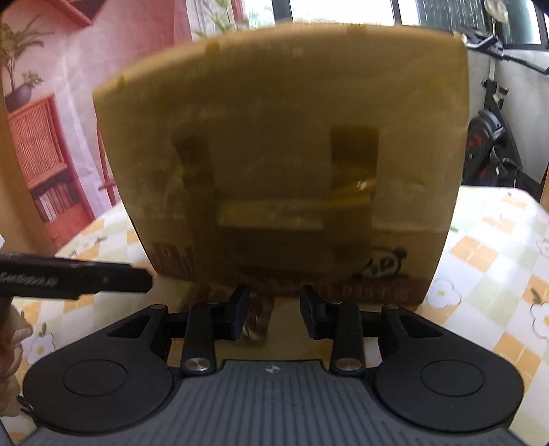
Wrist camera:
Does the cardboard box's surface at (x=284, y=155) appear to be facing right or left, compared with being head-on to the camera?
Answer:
Left
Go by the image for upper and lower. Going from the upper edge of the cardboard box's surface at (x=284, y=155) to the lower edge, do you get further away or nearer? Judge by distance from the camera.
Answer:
Further away
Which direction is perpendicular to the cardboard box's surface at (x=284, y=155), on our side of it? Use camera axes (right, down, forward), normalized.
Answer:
[-0.27, 0.53, -0.80]
